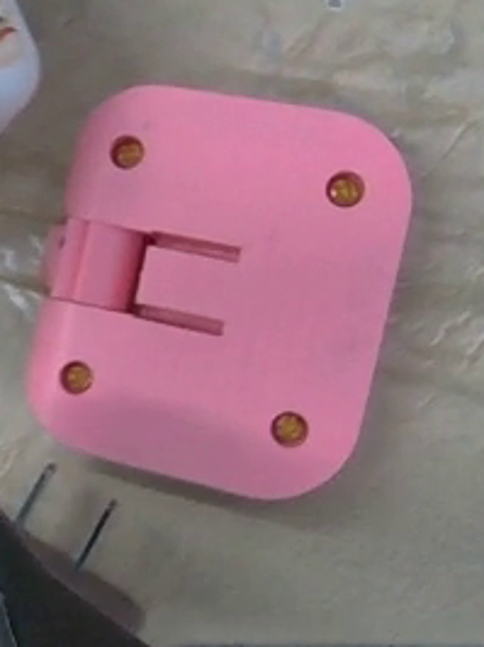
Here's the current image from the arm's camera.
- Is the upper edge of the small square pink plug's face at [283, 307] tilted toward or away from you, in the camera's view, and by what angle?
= 2° away from me.
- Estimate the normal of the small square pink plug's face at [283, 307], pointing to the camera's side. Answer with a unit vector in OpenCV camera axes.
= (-0.04, -0.02, -1.00)
